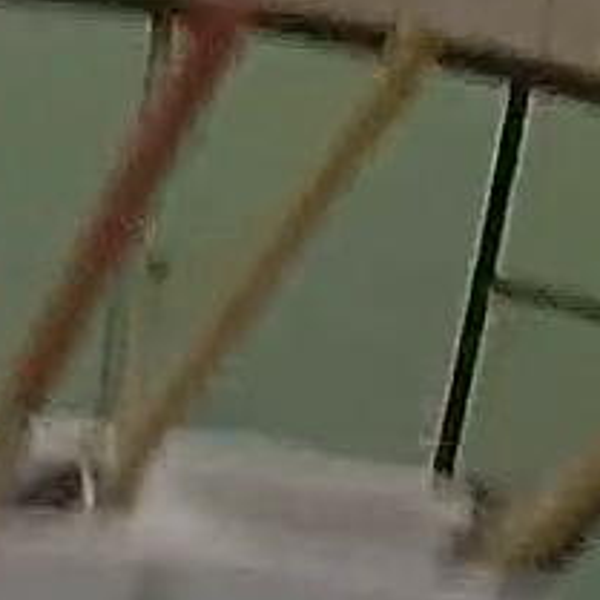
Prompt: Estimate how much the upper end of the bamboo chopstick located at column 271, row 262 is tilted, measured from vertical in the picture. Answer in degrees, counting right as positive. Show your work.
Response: Ends: upper column 438, row 36; lower column 109, row 496
Result: 36

